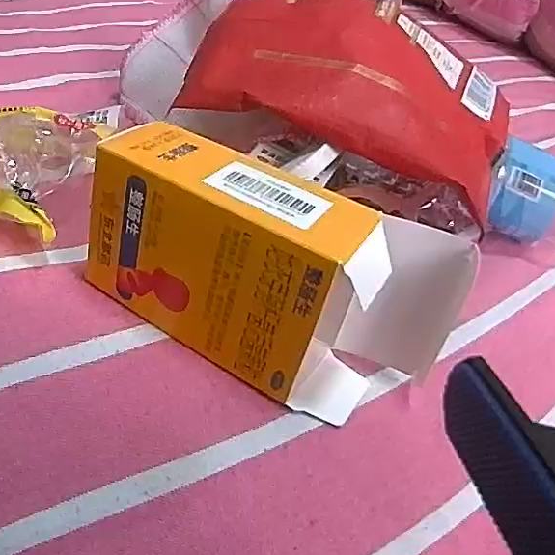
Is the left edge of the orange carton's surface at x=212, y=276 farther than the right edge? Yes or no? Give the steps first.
Normal (right, down, forward): (-0.45, 0.41, -0.80)
Result: Yes
